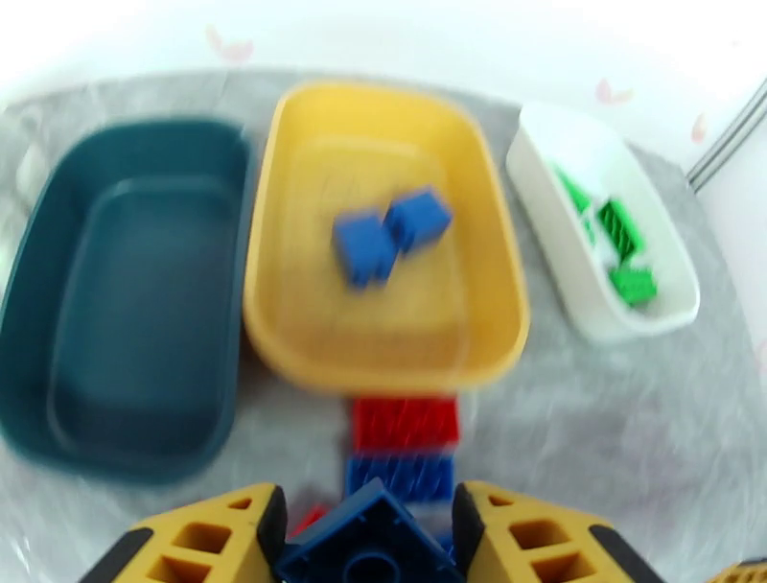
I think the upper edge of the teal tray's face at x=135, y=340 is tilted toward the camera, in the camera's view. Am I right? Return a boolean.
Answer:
False
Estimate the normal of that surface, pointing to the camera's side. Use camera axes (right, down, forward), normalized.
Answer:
(0.23, -0.44, -0.87)
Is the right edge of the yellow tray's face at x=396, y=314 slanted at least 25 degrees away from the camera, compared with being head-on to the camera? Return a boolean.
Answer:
False
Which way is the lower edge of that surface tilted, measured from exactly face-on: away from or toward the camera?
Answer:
Toward the camera
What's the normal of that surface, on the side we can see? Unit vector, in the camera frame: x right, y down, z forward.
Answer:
(0.21, -0.44, -0.87)
